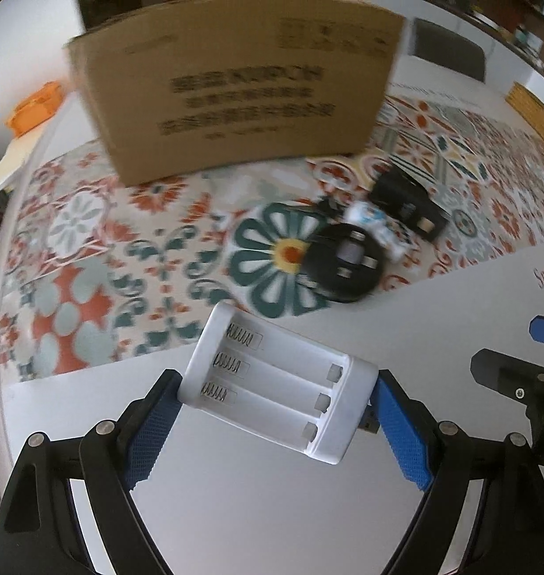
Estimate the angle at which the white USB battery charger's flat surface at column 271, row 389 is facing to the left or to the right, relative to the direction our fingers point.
0°
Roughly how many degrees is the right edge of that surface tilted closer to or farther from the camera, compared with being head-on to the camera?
0°
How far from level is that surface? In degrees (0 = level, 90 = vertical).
6°
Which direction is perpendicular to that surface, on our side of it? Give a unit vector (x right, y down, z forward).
x=0.00, y=-0.30, z=-0.96
